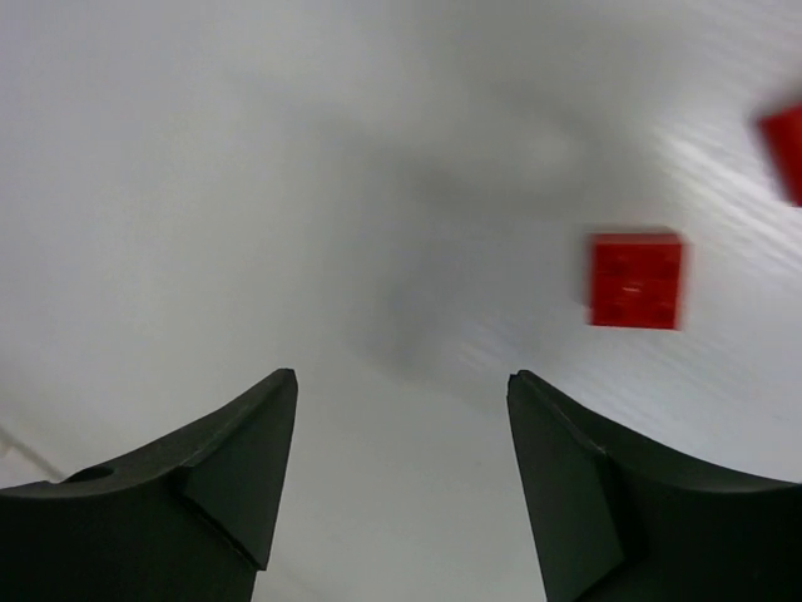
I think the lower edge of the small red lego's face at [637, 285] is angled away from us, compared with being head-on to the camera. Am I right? yes
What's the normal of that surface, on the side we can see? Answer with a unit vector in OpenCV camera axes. (-0.29, 0.33, -0.90)
